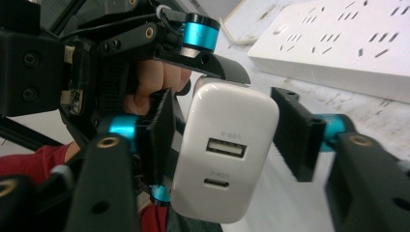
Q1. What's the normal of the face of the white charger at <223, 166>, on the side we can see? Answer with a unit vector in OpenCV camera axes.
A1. (0.01, 0.22, -0.97)

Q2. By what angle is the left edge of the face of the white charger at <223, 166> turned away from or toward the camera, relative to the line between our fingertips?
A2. 0 deg

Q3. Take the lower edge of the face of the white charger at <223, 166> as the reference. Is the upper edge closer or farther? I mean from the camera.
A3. Closer

